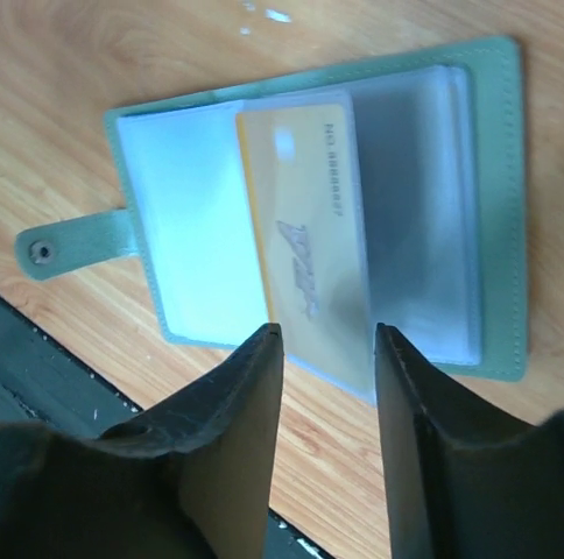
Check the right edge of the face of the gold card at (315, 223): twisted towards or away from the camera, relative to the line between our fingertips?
Towards

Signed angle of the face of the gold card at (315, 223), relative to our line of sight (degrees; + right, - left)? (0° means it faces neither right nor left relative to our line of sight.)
-35

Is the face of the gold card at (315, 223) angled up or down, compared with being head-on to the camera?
Down

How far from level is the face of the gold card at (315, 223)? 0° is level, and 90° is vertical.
7°

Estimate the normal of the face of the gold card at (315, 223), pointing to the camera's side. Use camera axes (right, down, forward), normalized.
(-0.61, 0.35, -0.71)

